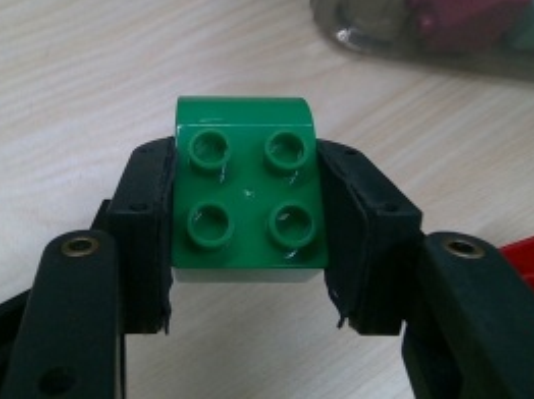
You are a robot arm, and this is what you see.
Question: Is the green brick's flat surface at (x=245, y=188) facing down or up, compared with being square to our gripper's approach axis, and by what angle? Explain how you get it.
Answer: Normal (right, down, forward): x=0.13, y=-0.33, z=-0.94
Fingers: x=-0.13, y=-0.39, z=0.91
Result: up by 42 degrees

